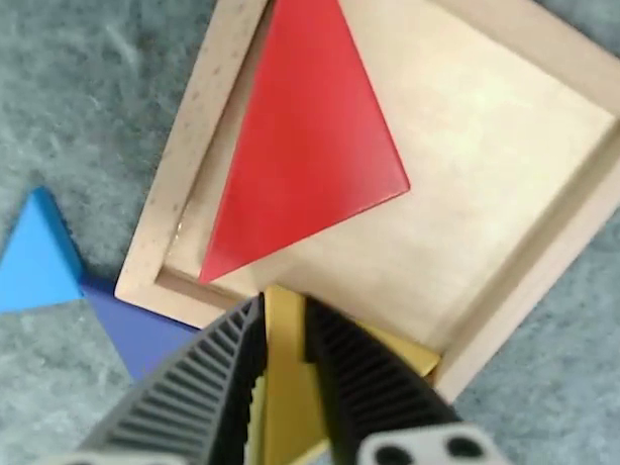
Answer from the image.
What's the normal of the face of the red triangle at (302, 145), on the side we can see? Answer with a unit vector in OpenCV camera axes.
(0.00, 0.41, -0.91)
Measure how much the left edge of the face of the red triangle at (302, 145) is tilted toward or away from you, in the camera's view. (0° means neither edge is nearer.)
Away by 1°.
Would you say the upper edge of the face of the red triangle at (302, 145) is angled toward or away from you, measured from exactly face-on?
Toward.
